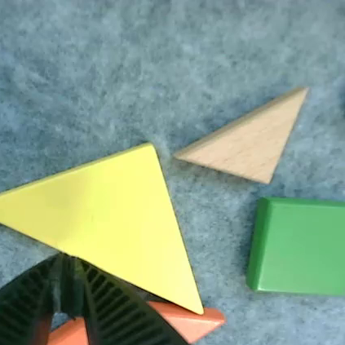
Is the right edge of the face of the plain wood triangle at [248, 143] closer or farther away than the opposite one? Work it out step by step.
Normal (right, down, forward): (0.24, 0.21, -0.95)
Result: farther away
